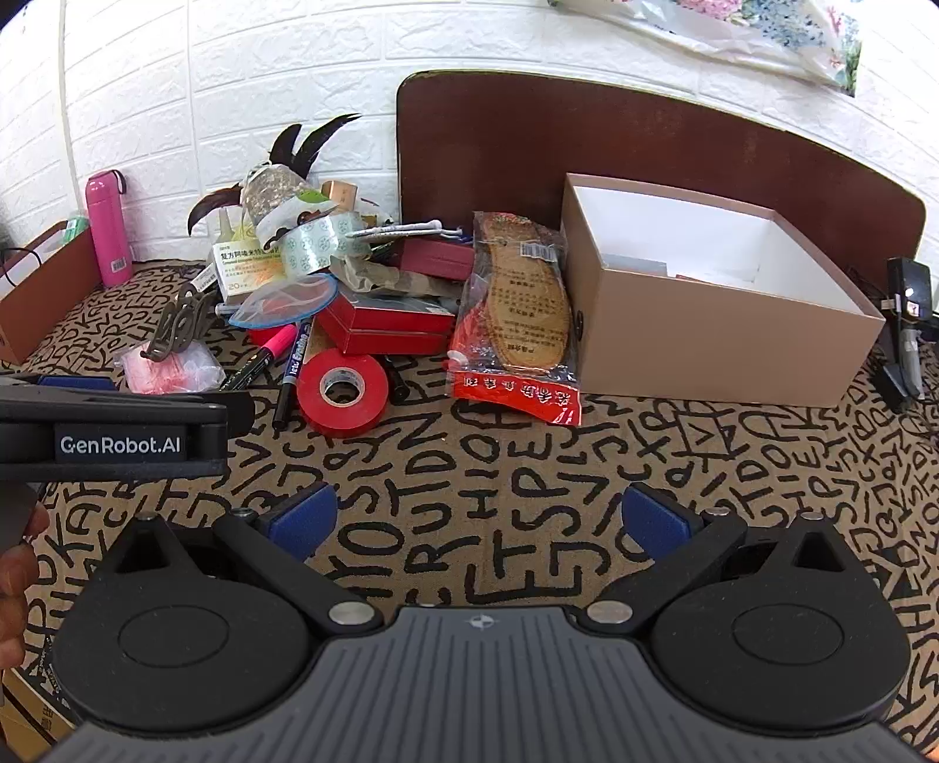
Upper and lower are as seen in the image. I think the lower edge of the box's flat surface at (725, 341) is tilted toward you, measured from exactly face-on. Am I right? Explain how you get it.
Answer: Normal (right, down, forward): [-0.09, 0.68, -0.72]
Result: No
